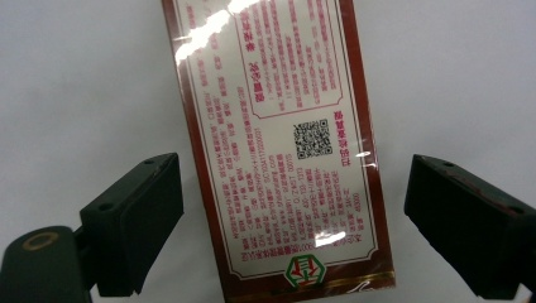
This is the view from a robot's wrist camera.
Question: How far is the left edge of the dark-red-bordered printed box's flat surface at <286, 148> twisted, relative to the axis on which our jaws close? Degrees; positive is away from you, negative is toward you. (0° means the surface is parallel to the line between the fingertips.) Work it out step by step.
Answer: Normal (right, down, forward): [-0.02, 0.07, -1.00]
Line between the fingertips: [1.00, 0.00, 0.00]
Result: 1

